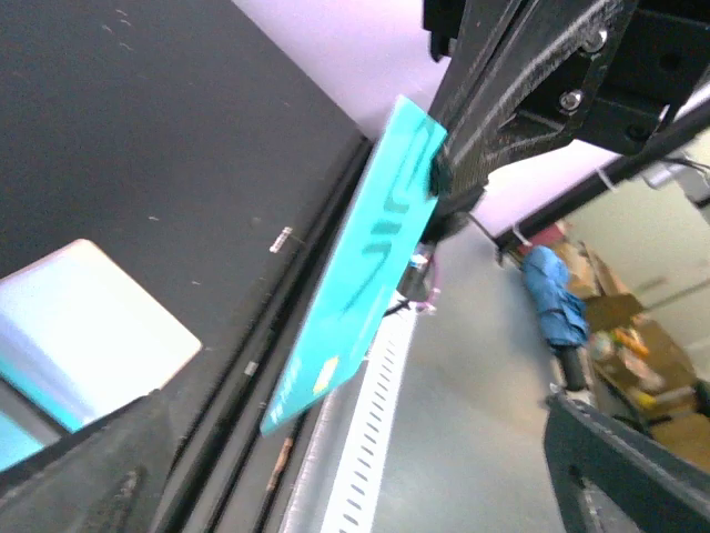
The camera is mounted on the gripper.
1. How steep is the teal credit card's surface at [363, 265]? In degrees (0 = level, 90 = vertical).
58°
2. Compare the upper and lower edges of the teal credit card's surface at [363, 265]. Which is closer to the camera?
the upper edge
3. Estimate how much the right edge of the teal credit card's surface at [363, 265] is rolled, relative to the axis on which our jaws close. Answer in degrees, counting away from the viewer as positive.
55
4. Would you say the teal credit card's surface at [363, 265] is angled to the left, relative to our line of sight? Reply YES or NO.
NO
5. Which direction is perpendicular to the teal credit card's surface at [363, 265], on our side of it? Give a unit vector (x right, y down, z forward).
[0.81, 0.43, -0.39]
